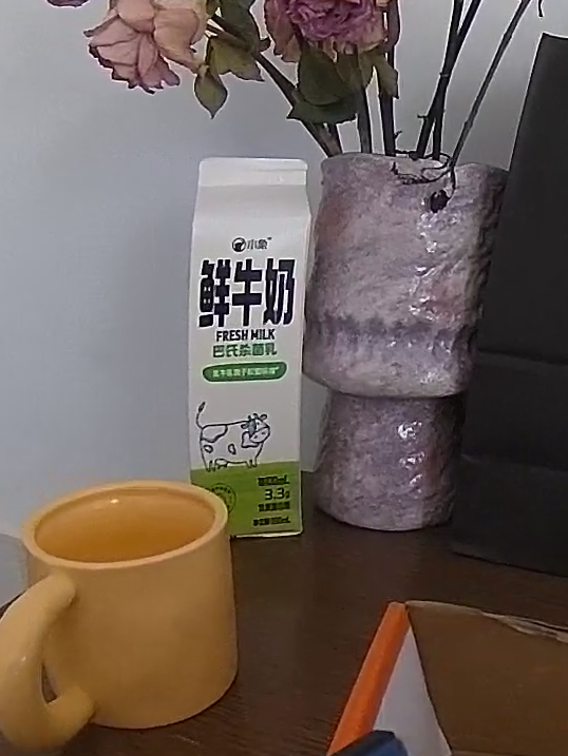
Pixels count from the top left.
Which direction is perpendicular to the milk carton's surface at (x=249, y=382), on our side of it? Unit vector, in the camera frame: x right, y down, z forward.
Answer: [0.12, 0.19, -0.97]
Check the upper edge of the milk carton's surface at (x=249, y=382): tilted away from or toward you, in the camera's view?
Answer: toward
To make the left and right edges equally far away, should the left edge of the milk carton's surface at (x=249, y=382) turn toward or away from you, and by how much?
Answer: turn it away from me by 4°
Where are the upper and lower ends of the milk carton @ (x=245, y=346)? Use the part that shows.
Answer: (x=259, y=157) and (x=247, y=537)
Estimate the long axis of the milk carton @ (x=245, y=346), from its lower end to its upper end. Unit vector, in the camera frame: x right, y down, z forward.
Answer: [0.01, -0.98, -0.17]
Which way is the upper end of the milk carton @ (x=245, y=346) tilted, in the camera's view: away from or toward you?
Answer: toward
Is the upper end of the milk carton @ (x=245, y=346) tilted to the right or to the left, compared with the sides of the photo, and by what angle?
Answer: right by 2°
